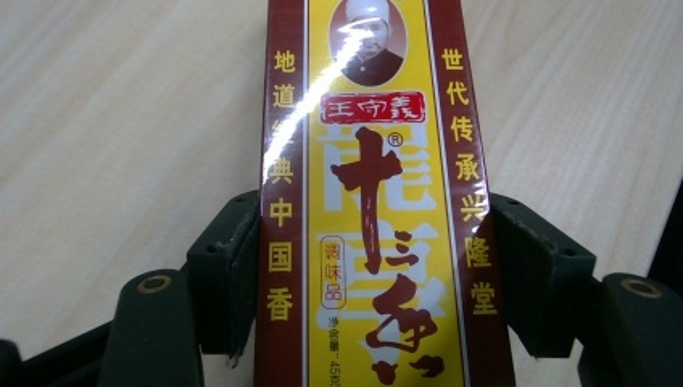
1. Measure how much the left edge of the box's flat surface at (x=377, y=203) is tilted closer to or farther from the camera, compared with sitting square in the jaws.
0°
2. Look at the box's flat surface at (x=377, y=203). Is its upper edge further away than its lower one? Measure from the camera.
yes
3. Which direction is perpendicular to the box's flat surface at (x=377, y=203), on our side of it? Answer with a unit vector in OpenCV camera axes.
x=0.00, y=-0.30, z=-0.95
